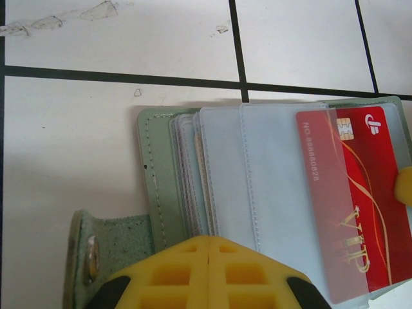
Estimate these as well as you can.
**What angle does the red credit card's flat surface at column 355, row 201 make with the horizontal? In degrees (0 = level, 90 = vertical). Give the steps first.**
Normal (right, down, forward): [0.29, -0.15, -0.94]
Up: [0.36, -0.18, -0.91]
Result: 5°

